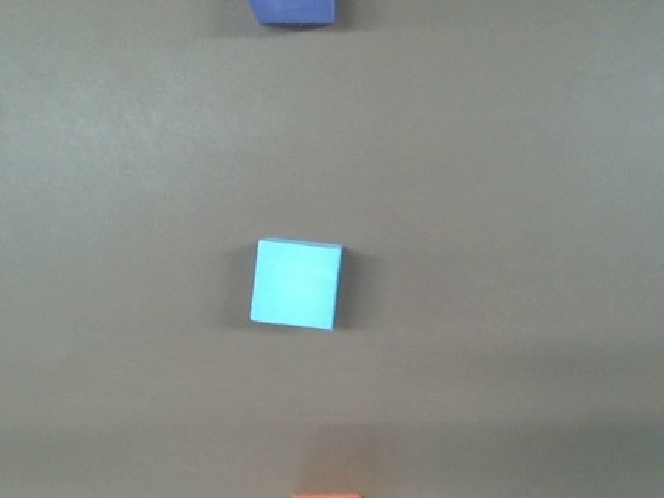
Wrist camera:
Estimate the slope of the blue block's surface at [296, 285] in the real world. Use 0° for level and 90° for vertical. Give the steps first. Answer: Normal (right, down, forward): (-0.03, 0.03, -1.00)
Up: (-0.03, 0.05, -1.00)
Result: 1°.
